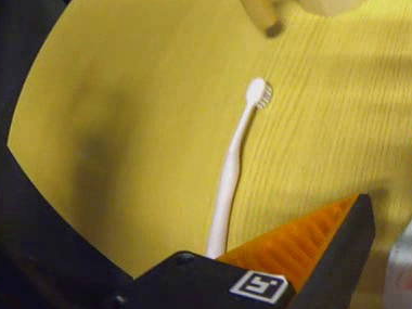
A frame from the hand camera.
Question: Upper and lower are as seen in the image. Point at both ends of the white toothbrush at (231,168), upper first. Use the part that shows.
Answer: (261,78) and (215,259)

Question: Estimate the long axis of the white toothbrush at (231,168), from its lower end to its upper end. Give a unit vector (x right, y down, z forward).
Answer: (0.31, -0.95, 0.06)

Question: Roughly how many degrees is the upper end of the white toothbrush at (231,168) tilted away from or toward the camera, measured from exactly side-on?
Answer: 3° away

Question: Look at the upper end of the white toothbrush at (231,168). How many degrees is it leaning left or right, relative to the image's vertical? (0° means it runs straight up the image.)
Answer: 14° right

